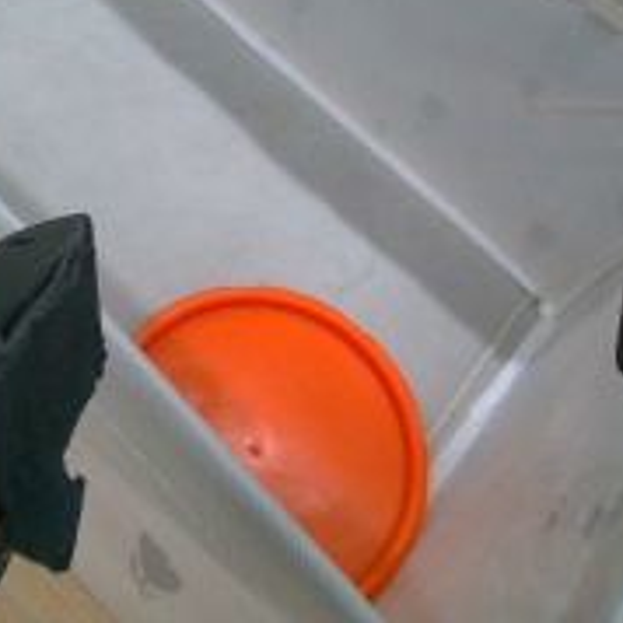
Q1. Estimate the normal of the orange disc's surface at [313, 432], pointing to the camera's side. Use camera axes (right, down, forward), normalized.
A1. [0.20, -0.41, -0.89]

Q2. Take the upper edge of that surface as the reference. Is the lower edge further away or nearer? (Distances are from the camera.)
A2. nearer

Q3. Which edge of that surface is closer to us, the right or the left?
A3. the left edge

